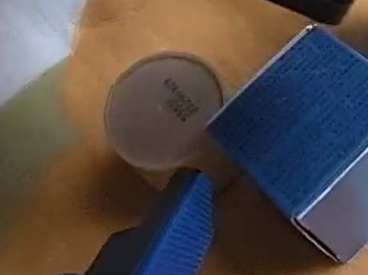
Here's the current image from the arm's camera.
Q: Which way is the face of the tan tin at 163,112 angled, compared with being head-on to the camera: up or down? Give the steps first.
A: Normal (right, down, forward): x=-0.31, y=-0.38, z=-0.87
Result: Up
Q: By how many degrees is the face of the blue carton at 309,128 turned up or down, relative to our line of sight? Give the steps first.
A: Normal (right, down, forward): x=-0.45, y=-0.44, z=-0.78
Result: Up by 28 degrees
